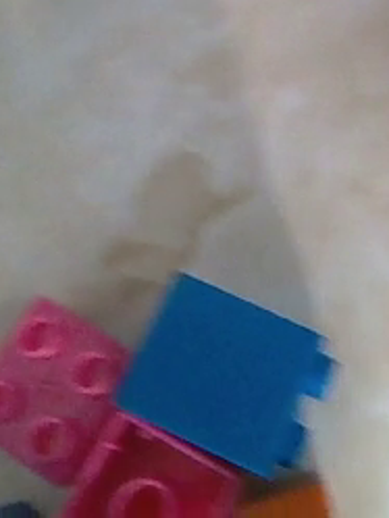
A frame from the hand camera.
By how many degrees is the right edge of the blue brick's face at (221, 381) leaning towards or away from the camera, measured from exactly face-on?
towards by 7 degrees
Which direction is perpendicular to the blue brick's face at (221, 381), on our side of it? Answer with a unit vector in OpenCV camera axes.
(-0.14, -0.19, -0.97)
